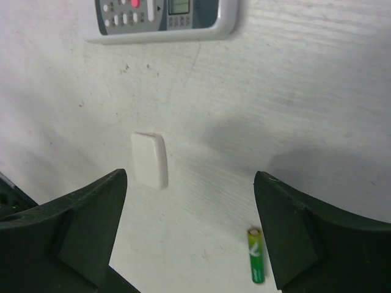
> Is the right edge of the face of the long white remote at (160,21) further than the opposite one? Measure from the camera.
nope
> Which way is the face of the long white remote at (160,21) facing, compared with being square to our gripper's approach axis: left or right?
left
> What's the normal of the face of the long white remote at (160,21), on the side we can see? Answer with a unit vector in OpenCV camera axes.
(-0.54, 0.30, -0.78)
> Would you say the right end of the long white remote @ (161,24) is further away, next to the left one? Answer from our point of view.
nope
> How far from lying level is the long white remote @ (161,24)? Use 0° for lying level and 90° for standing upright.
0°
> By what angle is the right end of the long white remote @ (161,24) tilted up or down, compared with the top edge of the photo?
1° up
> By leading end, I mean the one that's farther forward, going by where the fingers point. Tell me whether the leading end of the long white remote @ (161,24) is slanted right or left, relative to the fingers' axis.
left
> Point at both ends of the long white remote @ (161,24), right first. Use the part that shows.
(237,22) and (81,26)
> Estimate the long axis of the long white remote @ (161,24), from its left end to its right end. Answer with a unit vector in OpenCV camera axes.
(0.84, 0.23, -0.48)
